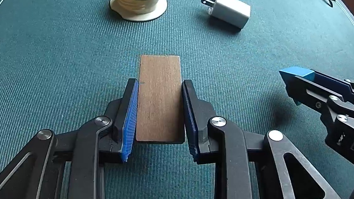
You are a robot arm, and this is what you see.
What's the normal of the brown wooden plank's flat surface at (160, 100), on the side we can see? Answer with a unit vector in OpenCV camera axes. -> [0.12, -0.35, -0.93]
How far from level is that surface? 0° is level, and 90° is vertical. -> 5°.
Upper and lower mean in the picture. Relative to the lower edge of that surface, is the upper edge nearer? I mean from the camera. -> No.
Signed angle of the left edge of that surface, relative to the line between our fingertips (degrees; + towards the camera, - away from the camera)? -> 1
